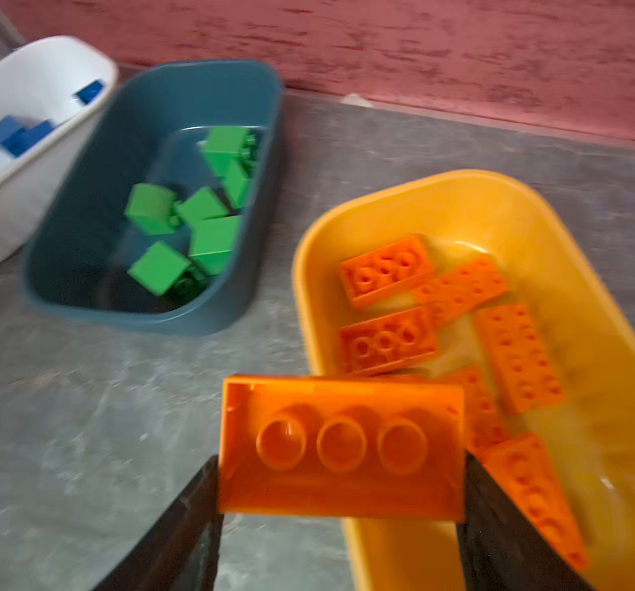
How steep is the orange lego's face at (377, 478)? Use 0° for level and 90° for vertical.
19°
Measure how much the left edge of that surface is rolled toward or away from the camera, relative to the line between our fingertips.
away by 1°
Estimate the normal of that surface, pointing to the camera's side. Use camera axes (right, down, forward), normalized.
x=-0.06, y=-0.10, z=-0.99
